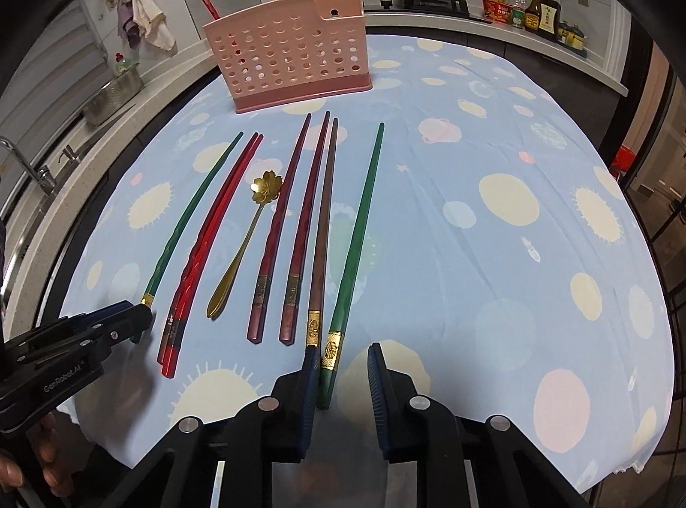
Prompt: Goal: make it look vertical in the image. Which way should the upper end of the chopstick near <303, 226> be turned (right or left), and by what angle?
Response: turn it left by 11 deg

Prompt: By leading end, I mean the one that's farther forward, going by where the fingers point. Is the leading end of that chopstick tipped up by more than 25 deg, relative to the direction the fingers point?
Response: yes

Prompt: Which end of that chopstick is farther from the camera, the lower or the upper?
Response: upper

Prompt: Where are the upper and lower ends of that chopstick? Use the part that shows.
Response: <328, 111> and <285, 345>

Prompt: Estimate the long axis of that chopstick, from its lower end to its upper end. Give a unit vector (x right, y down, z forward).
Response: (0.06, -0.83, 0.55)

